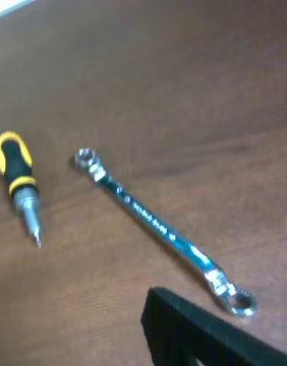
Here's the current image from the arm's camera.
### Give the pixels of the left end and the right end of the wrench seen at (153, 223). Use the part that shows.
(75, 154) and (255, 312)

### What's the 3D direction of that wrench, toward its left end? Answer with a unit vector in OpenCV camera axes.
x=-0.66, y=-0.57, z=0.48

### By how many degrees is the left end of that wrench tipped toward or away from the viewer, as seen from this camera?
25 degrees away

